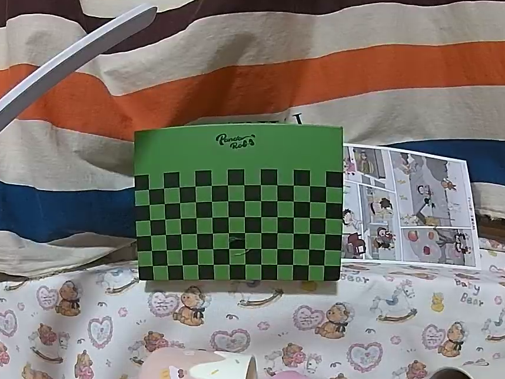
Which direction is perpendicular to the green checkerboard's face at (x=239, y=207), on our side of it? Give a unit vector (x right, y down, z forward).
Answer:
[-0.01, -0.03, -1.00]
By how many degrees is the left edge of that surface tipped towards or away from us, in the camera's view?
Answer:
away from us by 3°
